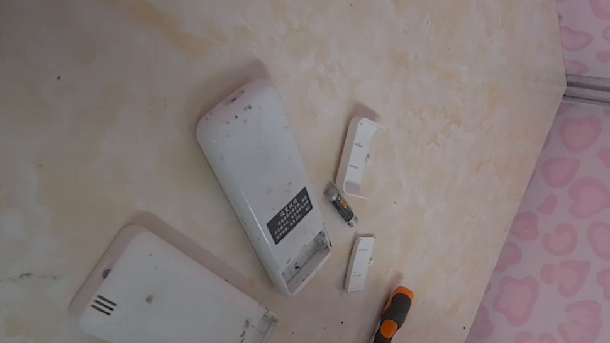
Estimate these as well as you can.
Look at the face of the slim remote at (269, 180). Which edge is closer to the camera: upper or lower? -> upper
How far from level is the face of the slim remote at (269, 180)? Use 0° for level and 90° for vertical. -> 1°
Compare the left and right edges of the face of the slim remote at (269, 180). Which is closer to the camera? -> left
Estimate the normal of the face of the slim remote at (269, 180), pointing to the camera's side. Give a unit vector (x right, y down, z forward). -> x=0.69, y=0.20, z=-0.69
